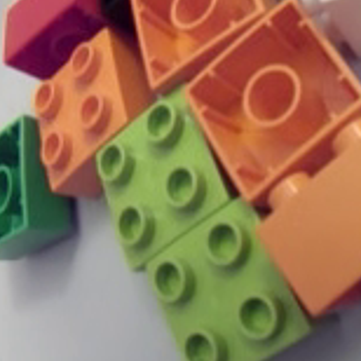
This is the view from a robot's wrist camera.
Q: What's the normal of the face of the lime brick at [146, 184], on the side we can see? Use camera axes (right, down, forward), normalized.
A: x=-0.57, y=-0.13, z=-0.82
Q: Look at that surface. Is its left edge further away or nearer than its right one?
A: Further away
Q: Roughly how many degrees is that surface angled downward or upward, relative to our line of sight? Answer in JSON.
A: {"direction": "up", "degrees": 9}
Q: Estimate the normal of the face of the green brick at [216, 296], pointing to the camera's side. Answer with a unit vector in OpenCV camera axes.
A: x=-0.56, y=-0.14, z=-0.82
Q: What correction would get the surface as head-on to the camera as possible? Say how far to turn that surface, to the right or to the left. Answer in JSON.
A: {"turn": "right", "degrees": 30}
